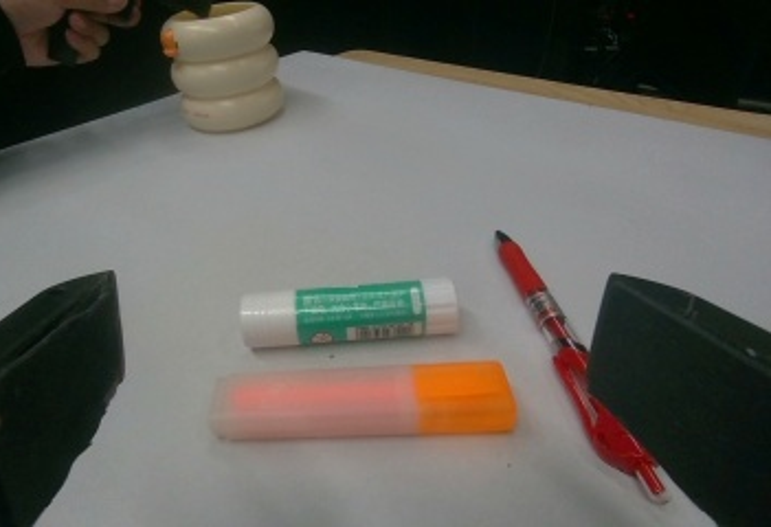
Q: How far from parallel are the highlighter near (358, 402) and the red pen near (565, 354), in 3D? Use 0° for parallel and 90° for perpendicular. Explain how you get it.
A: Ends: left (211, 408); right (513, 395)
Axis, right to left (right, down, forward): (-1.00, 0.08, -0.04)
Other ends: upper (501, 229); lower (644, 507)
Other axis, lower to upper: (-0.10, -0.63, 0.77)
Result: 89 degrees.
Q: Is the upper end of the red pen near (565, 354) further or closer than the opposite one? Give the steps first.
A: Ends: upper (501, 229); lower (644, 507)
Axis, lower to upper (right, down, forward): (-0.10, -0.63, 0.77)
Result: Further.
